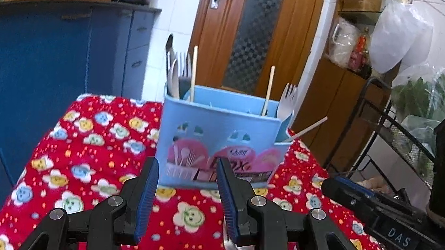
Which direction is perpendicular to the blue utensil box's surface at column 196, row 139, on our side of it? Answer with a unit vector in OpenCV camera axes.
[0.14, 0.49, -0.86]
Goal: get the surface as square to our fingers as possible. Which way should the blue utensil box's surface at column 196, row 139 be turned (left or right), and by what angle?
Turn it right by 1 deg
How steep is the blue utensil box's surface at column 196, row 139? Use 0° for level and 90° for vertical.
89 deg
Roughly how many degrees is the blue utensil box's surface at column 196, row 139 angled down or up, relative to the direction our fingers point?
Down by 10 deg
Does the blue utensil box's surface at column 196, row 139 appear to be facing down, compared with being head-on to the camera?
Yes
